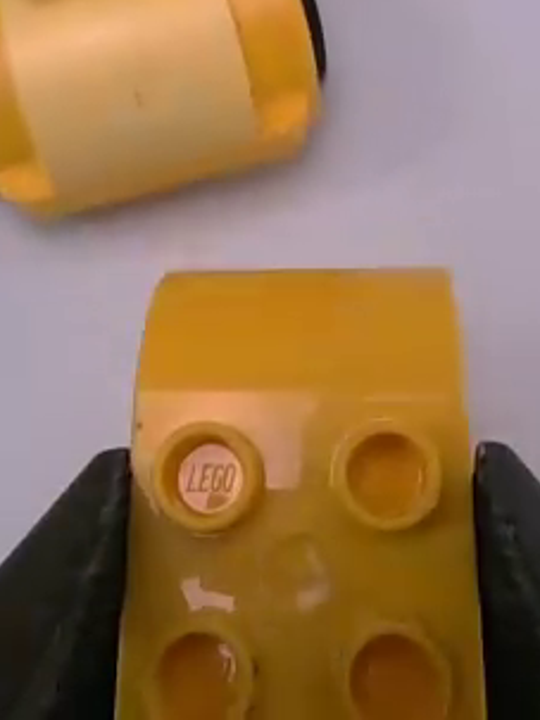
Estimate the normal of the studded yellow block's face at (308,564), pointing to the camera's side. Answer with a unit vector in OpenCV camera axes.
[-0.06, -0.10, -0.99]
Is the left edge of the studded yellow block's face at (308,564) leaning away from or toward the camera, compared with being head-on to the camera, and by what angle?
1 degree away
